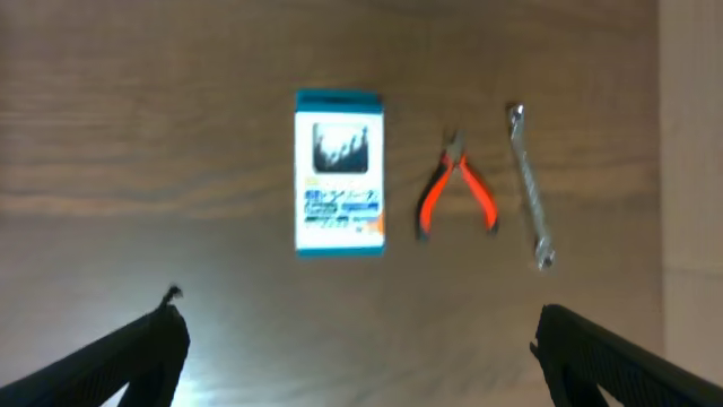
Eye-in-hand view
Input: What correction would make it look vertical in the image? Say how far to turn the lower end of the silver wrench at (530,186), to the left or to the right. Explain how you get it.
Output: Ends: lower (551,268); upper (509,106)
Result: Turn it to the left by 15 deg.
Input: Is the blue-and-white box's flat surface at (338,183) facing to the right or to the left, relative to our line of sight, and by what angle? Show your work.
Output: Normal (right, down, forward): (0.17, 0.00, -0.99)
Result: To the right by 6 deg.
